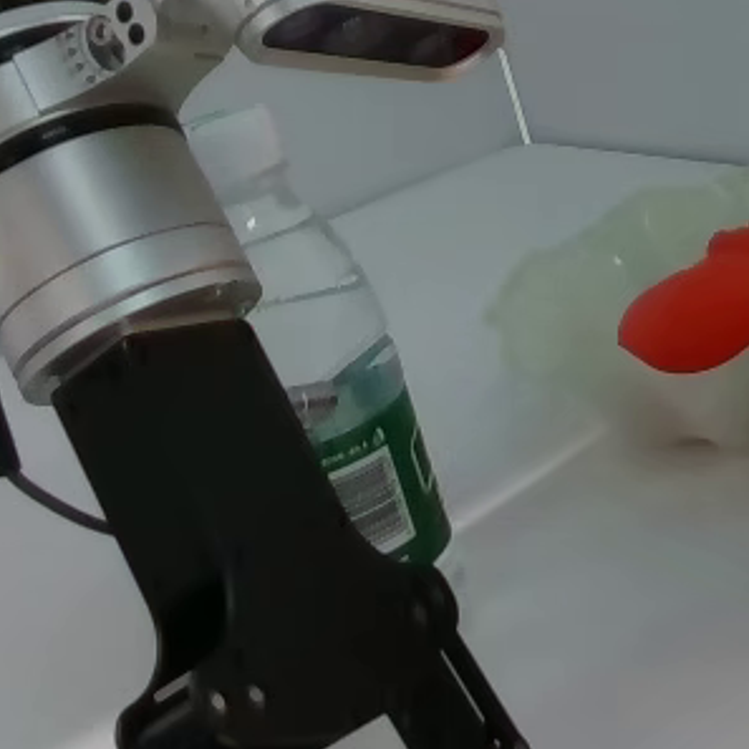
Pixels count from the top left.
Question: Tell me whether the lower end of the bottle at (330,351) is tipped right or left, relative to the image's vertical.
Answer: Right.

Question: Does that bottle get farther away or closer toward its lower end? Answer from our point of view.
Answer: Farther away.

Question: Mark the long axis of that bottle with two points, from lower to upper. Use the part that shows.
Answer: (434,595) and (225,110)

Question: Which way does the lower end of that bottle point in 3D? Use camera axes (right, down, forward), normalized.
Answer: (0.39, 0.90, 0.17)

